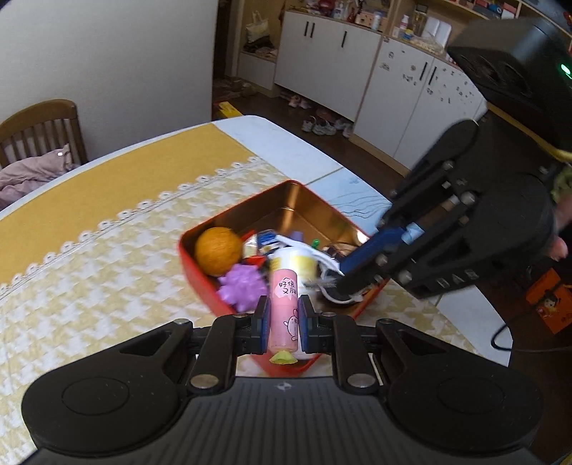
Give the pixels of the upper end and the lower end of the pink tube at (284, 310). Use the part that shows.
(284, 268) and (284, 352)
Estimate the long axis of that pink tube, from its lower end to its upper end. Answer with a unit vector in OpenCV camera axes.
x=0.00, y=-0.67, z=0.74
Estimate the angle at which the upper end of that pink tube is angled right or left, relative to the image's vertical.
0°
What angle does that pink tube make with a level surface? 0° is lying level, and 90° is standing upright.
7°
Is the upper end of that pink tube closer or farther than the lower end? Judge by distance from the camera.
farther
